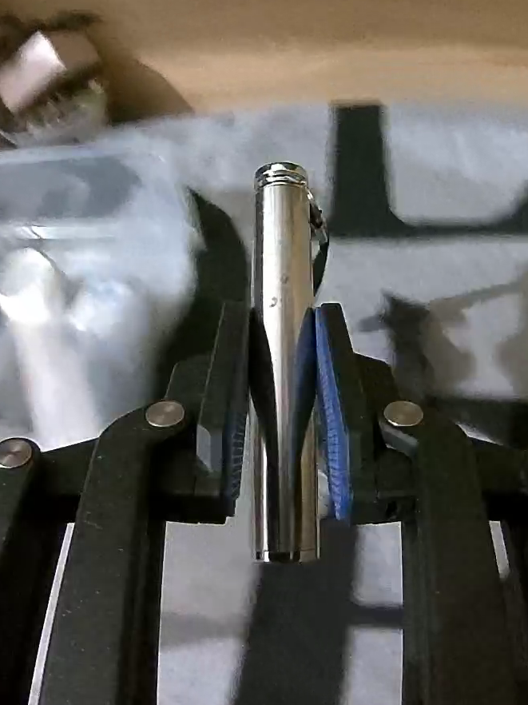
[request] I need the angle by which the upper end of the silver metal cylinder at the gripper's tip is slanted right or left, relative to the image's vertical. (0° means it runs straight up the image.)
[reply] 1 degree left.
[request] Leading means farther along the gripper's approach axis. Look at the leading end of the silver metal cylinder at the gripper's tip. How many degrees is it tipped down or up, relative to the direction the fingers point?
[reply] 40 degrees up.
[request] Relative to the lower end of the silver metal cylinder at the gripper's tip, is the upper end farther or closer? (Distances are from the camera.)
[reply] Farther.
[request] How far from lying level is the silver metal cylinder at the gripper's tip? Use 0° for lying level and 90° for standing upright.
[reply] 14 degrees.
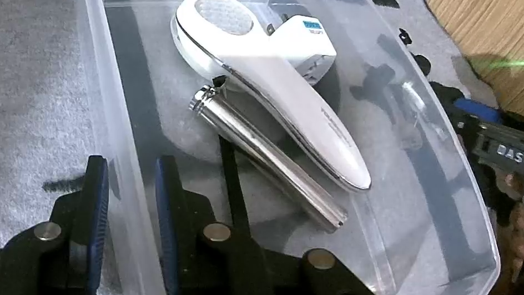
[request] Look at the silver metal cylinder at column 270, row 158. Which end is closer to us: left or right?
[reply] The left end.
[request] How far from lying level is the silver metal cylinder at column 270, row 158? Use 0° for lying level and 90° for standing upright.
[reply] 2 degrees.
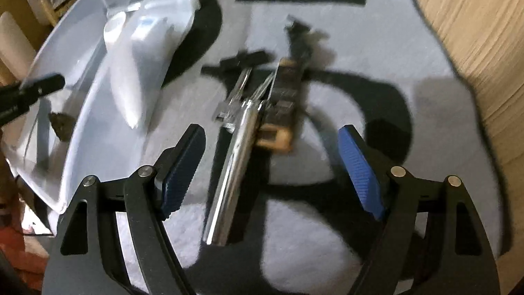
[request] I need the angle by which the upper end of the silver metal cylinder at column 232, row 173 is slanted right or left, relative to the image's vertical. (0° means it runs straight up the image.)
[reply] 16 degrees right.
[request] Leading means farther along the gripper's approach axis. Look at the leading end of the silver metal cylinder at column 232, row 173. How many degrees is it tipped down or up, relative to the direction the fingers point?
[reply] 42 degrees up.
